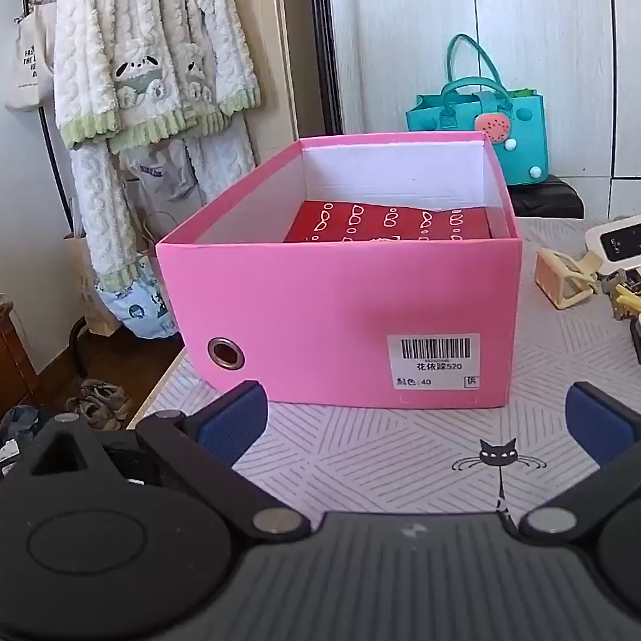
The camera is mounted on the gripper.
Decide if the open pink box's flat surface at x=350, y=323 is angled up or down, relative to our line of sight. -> Down.
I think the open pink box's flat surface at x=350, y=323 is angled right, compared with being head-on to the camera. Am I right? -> No.
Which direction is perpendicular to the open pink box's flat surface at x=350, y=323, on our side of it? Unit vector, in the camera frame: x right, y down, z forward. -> [-0.26, 0.58, -0.77]
